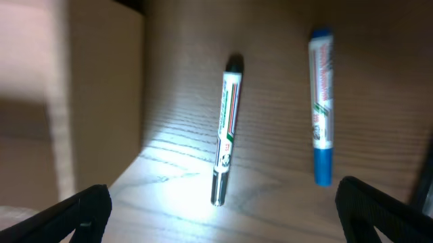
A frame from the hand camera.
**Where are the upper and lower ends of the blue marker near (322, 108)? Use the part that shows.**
(319, 29) and (324, 185)

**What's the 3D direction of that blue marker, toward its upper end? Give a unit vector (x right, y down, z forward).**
[-0.16, -0.95, -0.27]

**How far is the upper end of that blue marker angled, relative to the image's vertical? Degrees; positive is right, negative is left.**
-2

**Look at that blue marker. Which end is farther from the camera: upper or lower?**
Lower.

